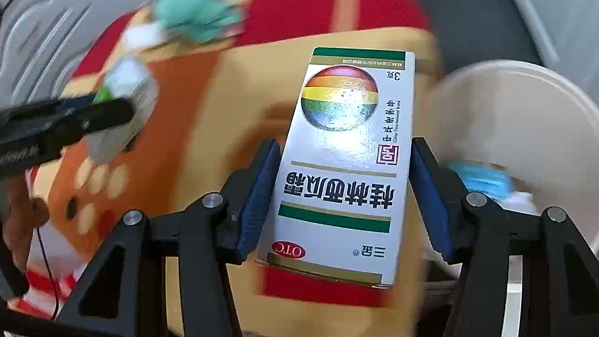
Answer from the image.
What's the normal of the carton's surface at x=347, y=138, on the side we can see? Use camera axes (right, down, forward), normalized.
[-0.26, -0.35, -0.90]
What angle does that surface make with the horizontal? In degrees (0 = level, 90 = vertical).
1 degree
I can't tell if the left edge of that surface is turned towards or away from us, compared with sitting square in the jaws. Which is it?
away from us
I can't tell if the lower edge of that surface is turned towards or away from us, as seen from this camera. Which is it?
towards us
